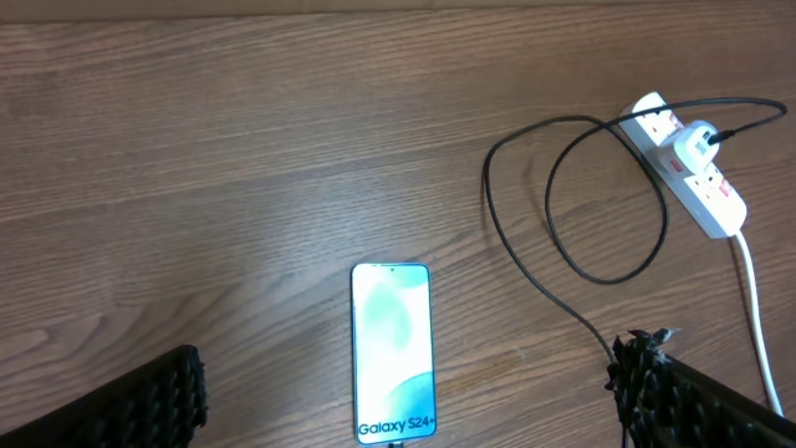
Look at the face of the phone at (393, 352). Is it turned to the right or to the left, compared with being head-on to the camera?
Right.
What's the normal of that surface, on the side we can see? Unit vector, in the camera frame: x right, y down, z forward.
(0.27, -0.17, -0.95)
